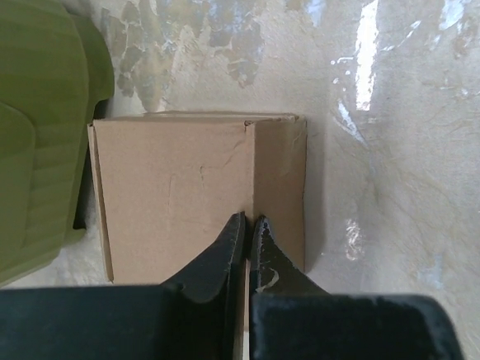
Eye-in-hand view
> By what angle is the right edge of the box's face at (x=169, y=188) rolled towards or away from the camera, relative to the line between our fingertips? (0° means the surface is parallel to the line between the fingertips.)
26° towards
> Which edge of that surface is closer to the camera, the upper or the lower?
Upper
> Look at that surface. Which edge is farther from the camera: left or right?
Left
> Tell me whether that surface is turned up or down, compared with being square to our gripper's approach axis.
Up
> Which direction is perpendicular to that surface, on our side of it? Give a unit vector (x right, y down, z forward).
[-0.51, 0.23, -0.83]
